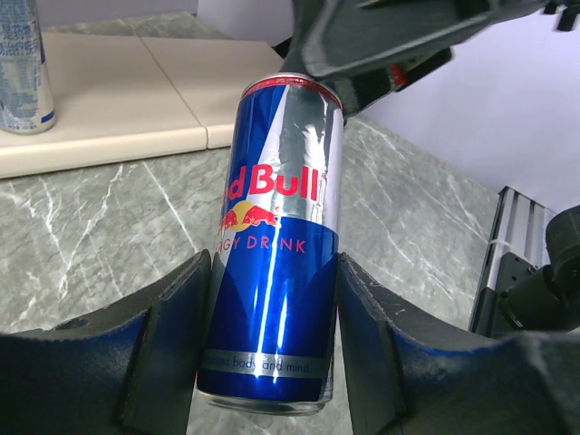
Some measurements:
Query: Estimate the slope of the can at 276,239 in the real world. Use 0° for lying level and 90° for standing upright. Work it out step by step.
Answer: Ends: lower 267,413; upper 285,74
Axis, upper to lower (right, down, forward): (-0.04, 0.94, -0.33)
Up: (0.29, -0.67, -0.69)
Result: 24 degrees
